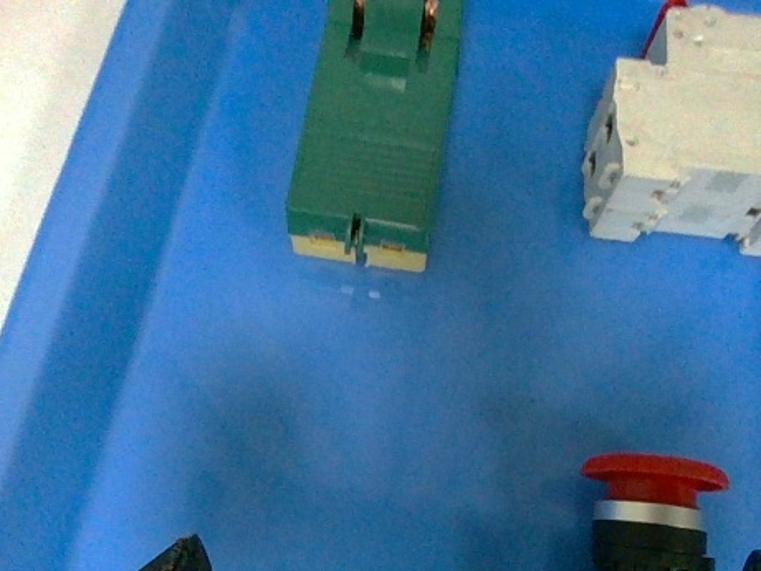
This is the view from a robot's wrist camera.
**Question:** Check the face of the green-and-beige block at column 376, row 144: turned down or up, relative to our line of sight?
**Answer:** up

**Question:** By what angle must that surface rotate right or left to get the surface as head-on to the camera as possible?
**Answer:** 0 degrees

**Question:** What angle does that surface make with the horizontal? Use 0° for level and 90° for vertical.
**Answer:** 2 degrees

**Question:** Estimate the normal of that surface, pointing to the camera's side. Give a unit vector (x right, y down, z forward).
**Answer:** [0.01, -0.44, -0.90]

